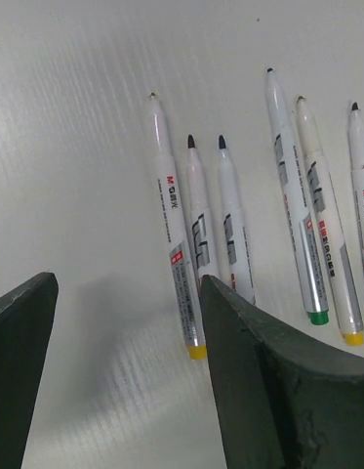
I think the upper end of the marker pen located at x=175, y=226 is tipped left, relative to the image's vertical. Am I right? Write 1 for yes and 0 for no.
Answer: 1
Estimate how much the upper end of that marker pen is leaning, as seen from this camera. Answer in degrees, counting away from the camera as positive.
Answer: -3
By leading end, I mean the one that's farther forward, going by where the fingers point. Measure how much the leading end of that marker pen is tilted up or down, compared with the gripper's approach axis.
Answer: 44° up
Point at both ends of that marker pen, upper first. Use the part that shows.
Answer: x=153, y=93 and x=197, y=359
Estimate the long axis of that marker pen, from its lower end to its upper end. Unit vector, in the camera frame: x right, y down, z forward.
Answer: [-0.16, -0.98, -0.07]
